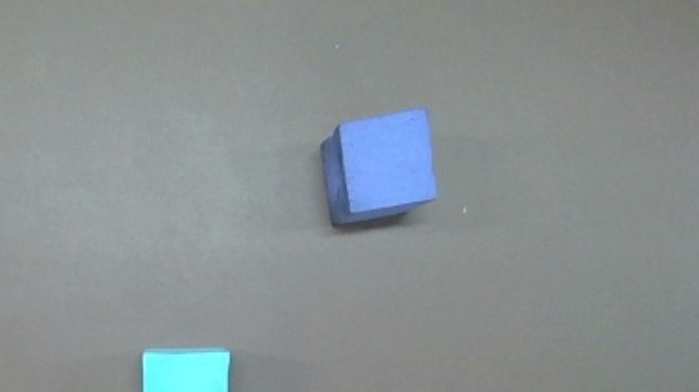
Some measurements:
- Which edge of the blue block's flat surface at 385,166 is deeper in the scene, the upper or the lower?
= upper
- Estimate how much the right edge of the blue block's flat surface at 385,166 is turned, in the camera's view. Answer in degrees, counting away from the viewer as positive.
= 13
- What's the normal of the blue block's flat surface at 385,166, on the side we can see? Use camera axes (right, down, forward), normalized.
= [0.18, -0.13, -0.98]
